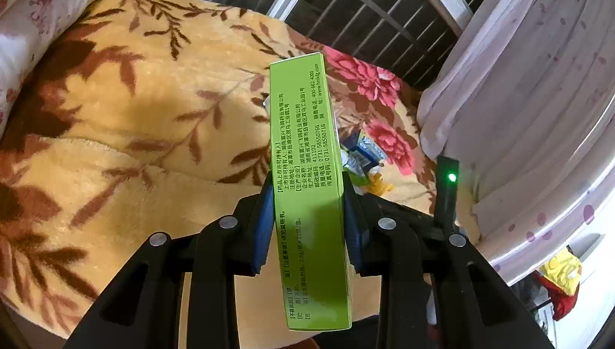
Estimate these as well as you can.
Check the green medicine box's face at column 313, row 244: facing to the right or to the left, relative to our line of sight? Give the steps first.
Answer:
Normal (right, down, forward): [-0.23, -0.17, -0.96]
Result: left
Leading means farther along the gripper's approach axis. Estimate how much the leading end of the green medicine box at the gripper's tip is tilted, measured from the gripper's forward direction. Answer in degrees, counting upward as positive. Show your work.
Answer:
Ends: upper column 298, row 54; lower column 319, row 332
Axis, lower to upper (right, down, forward): [-0.07, -0.98, 0.16]
Fingers: [0.00, -0.47, 0.88]
Result: 53
